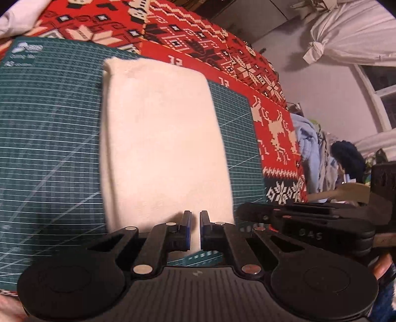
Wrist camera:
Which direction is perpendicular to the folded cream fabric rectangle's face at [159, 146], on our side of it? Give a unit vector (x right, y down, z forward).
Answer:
x=0.62, y=-0.21, z=-0.76
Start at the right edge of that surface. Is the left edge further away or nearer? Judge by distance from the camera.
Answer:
Nearer
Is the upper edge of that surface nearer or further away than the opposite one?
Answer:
Further away
